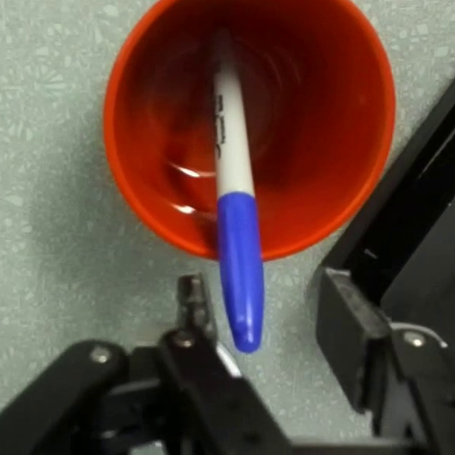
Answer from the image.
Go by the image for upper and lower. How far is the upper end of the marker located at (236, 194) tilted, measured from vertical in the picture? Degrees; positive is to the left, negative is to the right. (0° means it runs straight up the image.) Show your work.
Ends: upper (222, 30); lower (248, 352)
Result: 5

